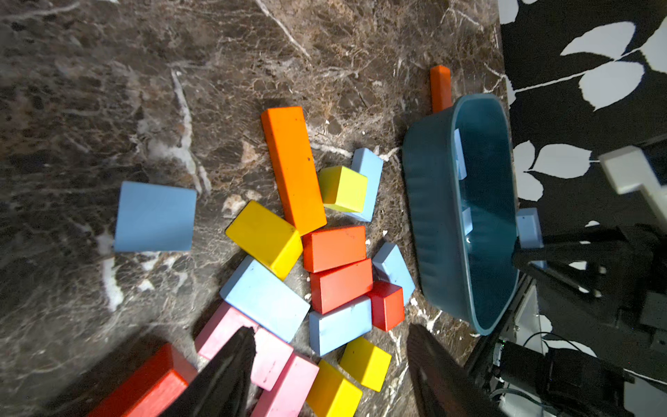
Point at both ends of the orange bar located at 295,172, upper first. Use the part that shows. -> 281,106 and 309,233
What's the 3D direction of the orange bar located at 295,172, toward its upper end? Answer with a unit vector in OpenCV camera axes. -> (-0.21, -0.96, -0.18)
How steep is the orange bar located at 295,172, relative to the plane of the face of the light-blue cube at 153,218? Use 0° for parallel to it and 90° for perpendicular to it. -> 0°.
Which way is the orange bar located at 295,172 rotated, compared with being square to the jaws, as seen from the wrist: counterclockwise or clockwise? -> Counterclockwise.
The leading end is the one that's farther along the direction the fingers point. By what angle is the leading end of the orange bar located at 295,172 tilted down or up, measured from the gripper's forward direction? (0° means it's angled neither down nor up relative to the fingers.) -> Up by 72°.
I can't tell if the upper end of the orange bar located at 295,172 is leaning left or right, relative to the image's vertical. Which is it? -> Left.
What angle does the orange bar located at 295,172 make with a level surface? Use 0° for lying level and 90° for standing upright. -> 0°.
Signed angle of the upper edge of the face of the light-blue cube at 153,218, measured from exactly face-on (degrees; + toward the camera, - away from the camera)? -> 3
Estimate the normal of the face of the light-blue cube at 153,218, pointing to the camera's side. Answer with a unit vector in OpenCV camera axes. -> (0.61, 0.01, -0.79)
